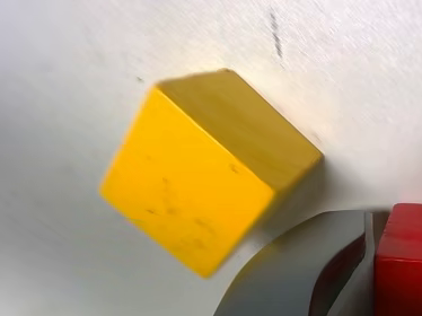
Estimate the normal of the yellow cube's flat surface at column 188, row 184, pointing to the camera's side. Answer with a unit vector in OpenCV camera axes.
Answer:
[-0.49, 0.26, -0.84]
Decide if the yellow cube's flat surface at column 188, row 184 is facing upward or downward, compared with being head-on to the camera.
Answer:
down
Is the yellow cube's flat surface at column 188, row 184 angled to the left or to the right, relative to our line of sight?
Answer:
left
